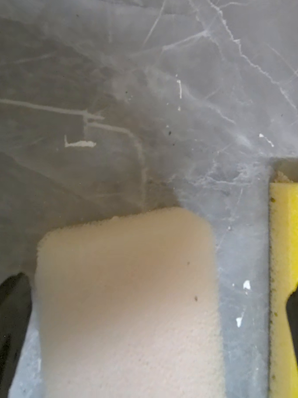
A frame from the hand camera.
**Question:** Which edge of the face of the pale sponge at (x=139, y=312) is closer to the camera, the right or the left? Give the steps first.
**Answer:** Normal (right, down, forward): x=0.35, y=0.16, z=-0.92
Result: The left edge

